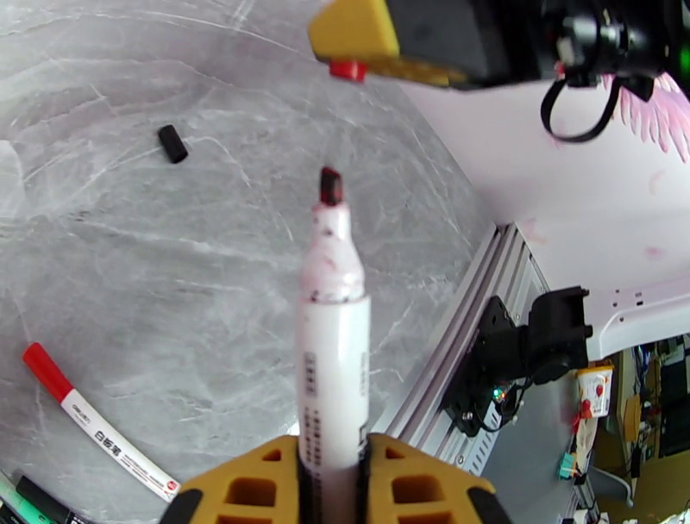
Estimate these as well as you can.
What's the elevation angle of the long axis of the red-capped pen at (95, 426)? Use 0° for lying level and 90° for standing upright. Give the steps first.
Ends: left (27, 347); right (175, 495)
Axis, right to left (right, down, forward): (-0.66, -0.73, -0.19)
Up: (0.59, -0.33, -0.73)
Result: 1 deg
